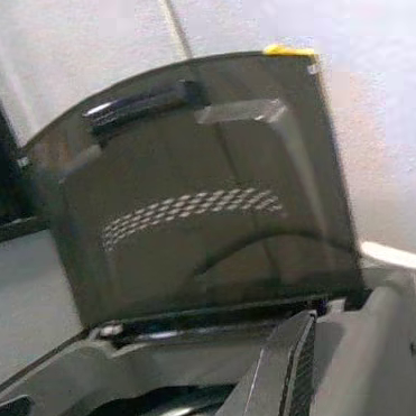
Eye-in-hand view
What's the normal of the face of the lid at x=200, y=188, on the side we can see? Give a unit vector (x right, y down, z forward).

(-0.53, 0.26, -0.81)

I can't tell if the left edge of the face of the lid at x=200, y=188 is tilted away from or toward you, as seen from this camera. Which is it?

away

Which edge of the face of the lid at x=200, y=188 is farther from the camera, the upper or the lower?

lower

